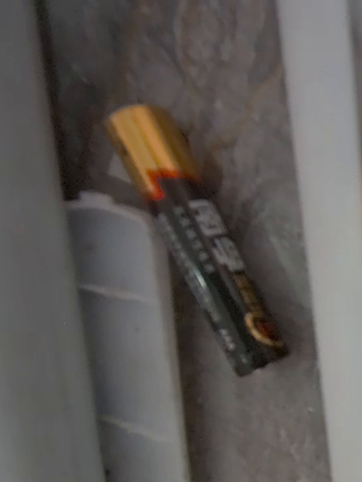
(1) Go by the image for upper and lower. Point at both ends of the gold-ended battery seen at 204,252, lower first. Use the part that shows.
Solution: 262,367 and 131,105
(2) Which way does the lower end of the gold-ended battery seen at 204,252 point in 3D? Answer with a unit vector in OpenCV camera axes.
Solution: (0.37, 0.90, -0.25)
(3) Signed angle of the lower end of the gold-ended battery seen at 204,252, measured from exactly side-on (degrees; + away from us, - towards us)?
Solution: -14
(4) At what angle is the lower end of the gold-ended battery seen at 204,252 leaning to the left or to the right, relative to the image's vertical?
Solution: 27° to the right
